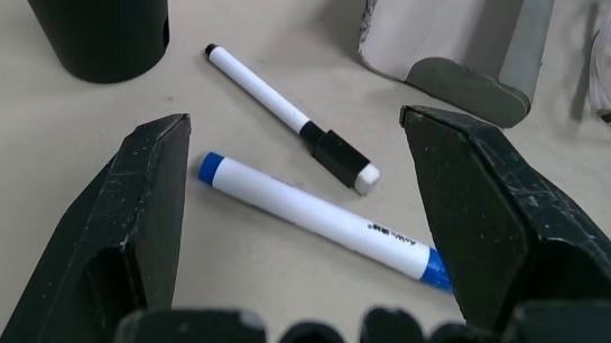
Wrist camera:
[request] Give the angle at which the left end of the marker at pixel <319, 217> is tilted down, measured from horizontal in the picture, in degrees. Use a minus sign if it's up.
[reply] -25
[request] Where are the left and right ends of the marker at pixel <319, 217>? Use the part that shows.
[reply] <202, 162> and <454, 279>
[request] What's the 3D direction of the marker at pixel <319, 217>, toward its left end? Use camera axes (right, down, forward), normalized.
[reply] x=-0.92, y=-0.40, z=0.03
